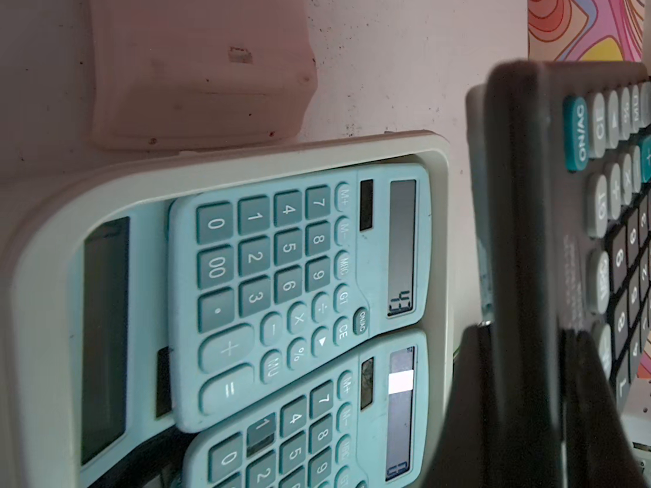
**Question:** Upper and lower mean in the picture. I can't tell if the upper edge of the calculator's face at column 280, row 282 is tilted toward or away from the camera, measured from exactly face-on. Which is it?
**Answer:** toward

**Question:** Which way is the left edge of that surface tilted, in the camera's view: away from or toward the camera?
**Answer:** toward

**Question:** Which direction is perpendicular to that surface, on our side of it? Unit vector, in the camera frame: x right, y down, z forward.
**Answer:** [0.52, 0.25, -0.82]

